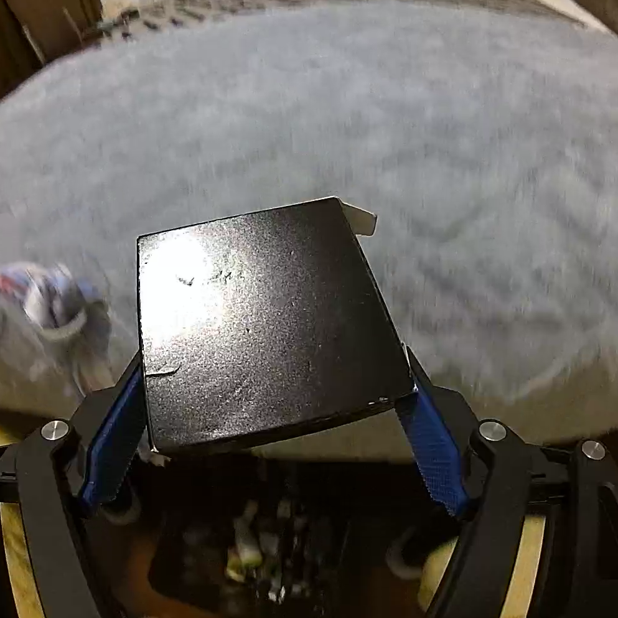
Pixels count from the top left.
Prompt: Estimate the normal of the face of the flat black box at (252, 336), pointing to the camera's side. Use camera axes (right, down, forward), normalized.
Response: (0.00, -0.47, -0.88)

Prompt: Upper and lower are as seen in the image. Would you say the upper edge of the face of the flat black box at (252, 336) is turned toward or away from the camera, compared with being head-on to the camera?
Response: away from the camera

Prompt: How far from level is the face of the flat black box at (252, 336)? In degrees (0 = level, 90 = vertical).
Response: 10°

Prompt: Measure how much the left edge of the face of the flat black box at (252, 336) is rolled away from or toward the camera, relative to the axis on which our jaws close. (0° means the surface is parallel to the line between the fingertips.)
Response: away from the camera by 5°

